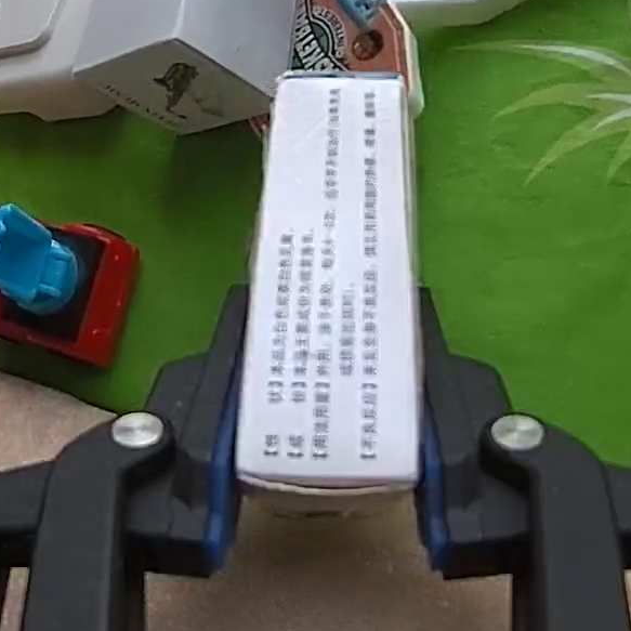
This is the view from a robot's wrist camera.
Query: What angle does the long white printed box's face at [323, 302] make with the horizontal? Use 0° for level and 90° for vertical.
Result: 15°
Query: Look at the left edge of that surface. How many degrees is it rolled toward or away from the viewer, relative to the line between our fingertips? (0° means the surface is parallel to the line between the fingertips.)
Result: 2° away
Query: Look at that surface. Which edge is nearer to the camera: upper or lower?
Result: Lower
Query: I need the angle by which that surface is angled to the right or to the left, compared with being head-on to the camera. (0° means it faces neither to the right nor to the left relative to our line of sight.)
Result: 3° left
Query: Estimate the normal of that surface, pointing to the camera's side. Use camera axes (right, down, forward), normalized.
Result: [-0.06, -0.42, -0.91]
